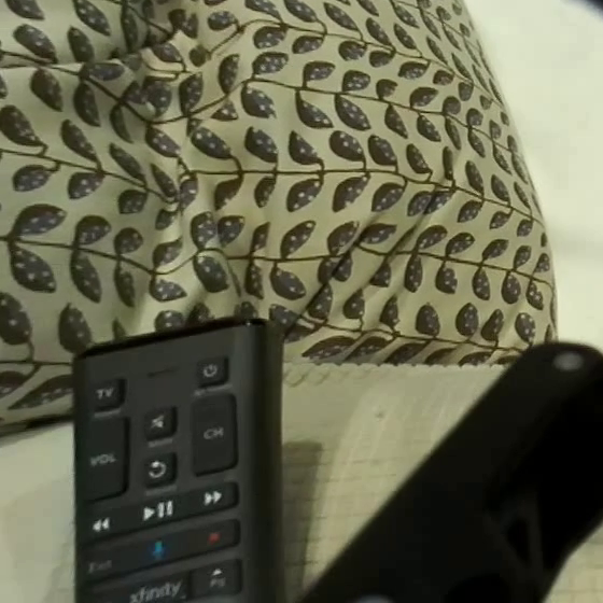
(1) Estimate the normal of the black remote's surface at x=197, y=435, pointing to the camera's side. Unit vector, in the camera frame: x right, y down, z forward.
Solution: (-0.28, -0.31, -0.91)
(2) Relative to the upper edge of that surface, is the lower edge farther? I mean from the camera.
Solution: No.
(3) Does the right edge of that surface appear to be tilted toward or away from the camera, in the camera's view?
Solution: Toward.
